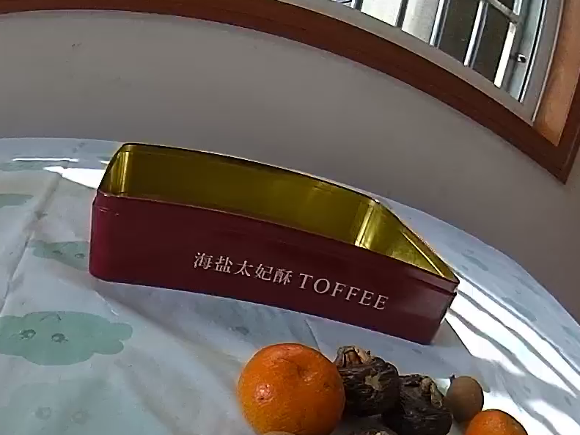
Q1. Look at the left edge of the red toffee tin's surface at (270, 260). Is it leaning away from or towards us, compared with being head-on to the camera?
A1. Towards.

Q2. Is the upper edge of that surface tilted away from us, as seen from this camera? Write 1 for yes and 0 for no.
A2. 0

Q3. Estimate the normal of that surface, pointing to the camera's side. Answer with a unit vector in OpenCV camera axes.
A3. x=0.21, y=0.30, z=-0.93

